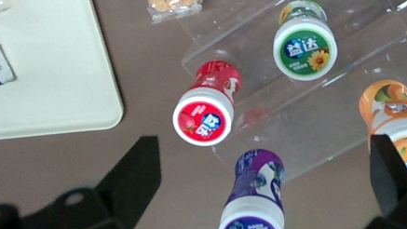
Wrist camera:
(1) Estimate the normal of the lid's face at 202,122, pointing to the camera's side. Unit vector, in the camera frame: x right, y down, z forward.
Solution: [-0.22, 0.57, -0.79]
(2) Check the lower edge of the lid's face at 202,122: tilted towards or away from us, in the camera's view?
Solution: away from us
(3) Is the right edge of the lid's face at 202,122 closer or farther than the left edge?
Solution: closer
